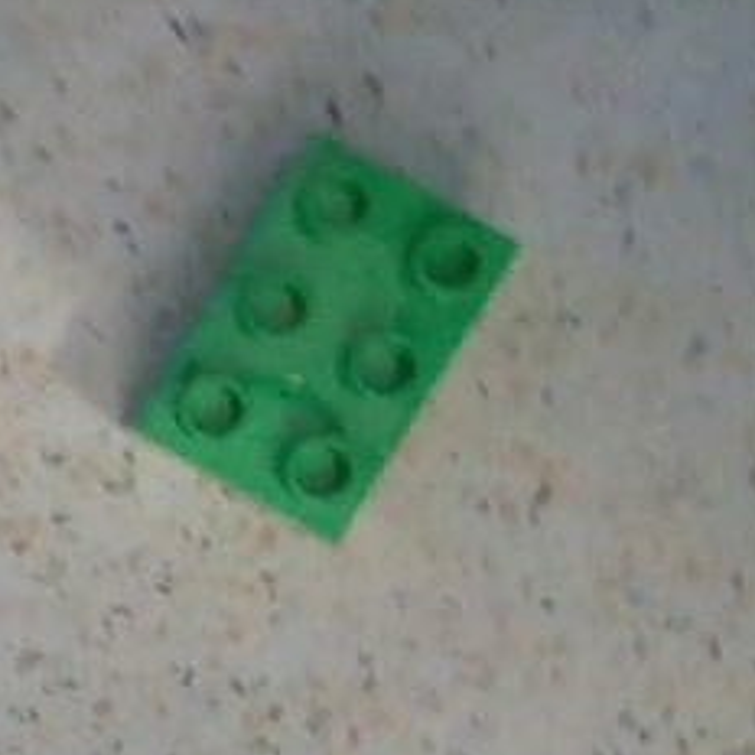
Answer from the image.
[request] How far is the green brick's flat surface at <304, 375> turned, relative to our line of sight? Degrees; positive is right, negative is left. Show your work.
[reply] Normal (right, down, forward): [0.28, -0.05, -0.96]
Result: 14
